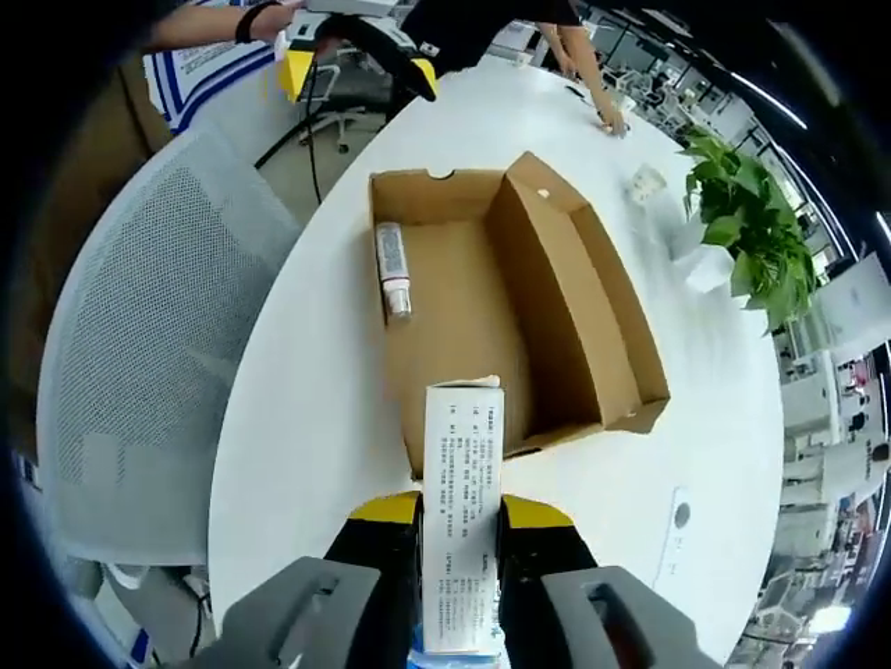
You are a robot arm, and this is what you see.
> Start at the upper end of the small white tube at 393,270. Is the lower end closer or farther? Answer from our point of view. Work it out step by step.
Ends: lower 401,318; upper 385,222
Axis, upper to lower (right, down, forward): [0.22, 0.93, -0.29]
Result: closer
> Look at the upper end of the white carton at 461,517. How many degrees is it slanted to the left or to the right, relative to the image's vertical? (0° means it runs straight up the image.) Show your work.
Ends: upper 465,376; lower 457,654
Result: to the right by 2 deg
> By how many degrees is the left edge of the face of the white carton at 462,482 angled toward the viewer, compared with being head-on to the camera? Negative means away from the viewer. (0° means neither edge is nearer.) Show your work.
Normal (right, down, forward): [0.02, -0.37, -0.93]
Result: 4
